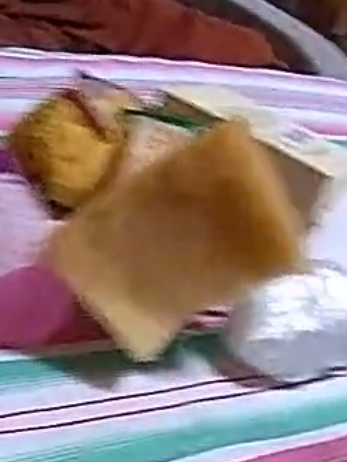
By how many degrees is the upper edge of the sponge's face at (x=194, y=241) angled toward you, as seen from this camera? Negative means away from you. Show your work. Normal (right, down, forward): (0.11, 0.31, -0.94)
Result: 19
